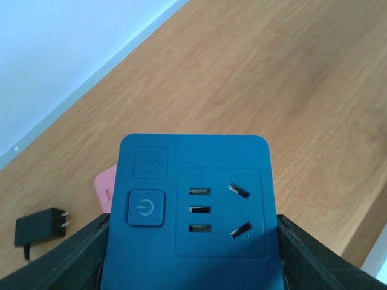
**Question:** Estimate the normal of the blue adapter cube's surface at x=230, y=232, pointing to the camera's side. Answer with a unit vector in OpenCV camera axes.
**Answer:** x=-0.01, y=-0.36, z=-0.93

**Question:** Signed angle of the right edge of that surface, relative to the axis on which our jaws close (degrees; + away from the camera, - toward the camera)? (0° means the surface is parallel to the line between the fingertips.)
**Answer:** 0

